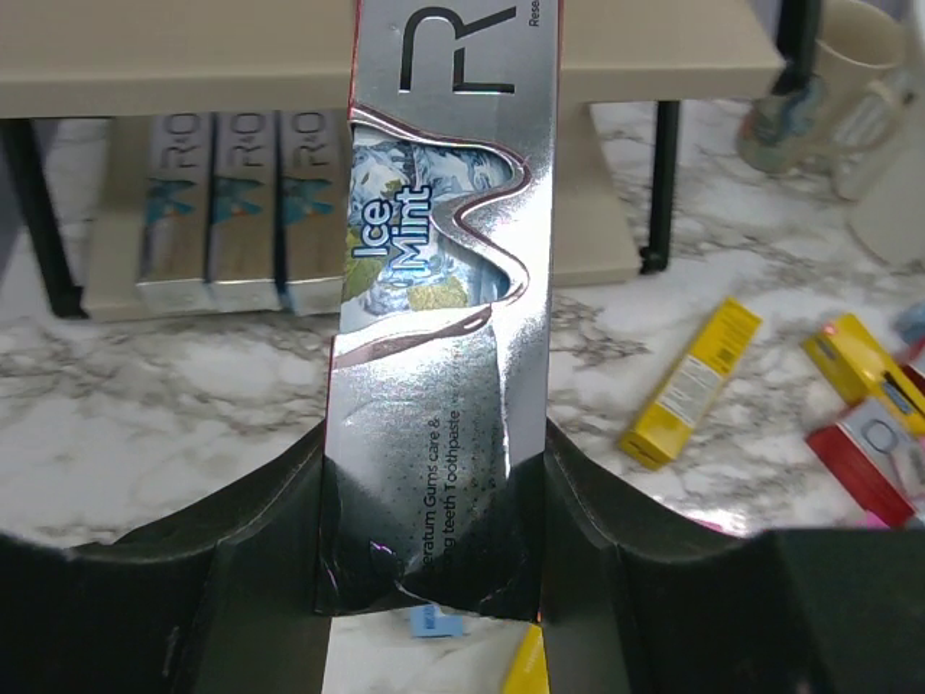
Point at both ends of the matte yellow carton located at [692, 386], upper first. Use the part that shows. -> [747, 307] and [639, 461]
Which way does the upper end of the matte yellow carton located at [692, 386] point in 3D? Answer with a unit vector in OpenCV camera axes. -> [0.64, -0.68, 0.36]
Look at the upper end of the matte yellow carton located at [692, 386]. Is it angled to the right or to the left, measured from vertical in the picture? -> Right.
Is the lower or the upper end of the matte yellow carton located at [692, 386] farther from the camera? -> Upper.
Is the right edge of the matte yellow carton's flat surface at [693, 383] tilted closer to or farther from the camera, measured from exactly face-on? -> Farther.
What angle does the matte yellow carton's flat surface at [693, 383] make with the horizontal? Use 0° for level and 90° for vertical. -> 1°.
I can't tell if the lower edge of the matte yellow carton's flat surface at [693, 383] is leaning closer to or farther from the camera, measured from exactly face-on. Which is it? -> Closer.
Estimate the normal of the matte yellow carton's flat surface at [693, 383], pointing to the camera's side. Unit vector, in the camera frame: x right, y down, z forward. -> [0.09, -0.40, -0.91]
